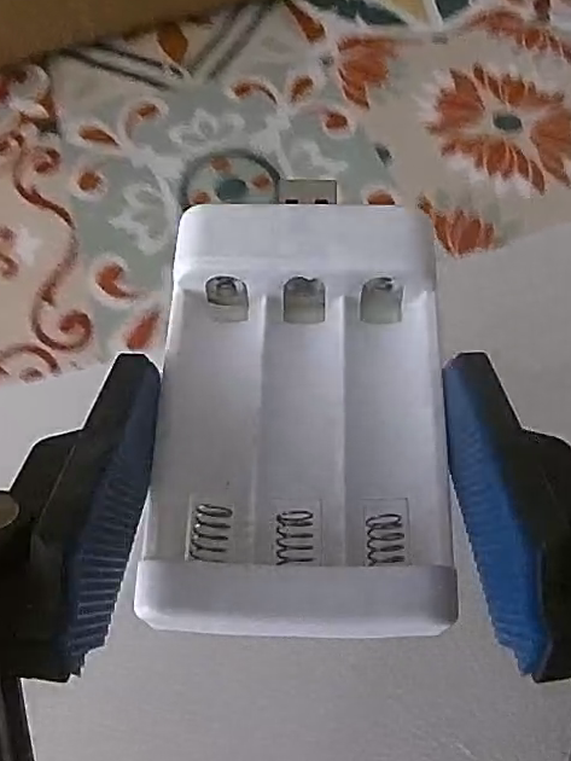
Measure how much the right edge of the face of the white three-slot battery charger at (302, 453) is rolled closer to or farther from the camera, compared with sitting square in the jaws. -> 3 degrees farther
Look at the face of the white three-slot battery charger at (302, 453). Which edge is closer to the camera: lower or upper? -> lower
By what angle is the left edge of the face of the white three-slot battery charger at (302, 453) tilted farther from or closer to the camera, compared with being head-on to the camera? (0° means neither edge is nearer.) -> 4 degrees closer
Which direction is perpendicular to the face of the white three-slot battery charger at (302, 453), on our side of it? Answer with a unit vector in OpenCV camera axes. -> [0.04, -0.48, -0.88]
